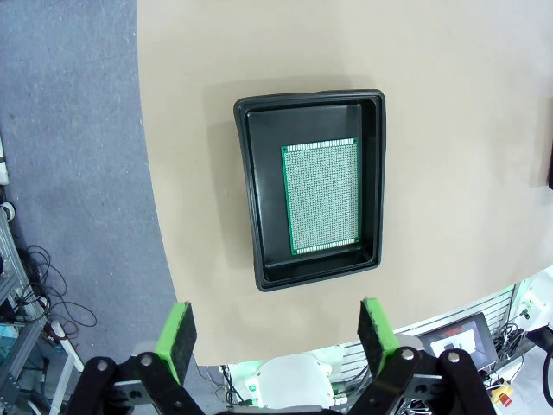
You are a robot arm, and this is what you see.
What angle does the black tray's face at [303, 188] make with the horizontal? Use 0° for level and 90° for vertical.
1°.
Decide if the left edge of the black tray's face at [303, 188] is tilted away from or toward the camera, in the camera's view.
Toward.
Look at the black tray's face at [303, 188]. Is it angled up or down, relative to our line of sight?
Down.
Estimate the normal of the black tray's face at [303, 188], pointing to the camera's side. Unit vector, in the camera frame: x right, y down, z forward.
[0.19, 0.36, -0.91]
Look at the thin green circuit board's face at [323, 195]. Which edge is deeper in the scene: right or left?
Right.
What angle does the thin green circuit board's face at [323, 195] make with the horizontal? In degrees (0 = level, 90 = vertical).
1°.
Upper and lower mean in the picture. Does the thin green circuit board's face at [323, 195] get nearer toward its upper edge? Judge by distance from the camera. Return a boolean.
True
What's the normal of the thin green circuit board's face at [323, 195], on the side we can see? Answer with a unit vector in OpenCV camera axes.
[0.19, 0.36, -0.91]
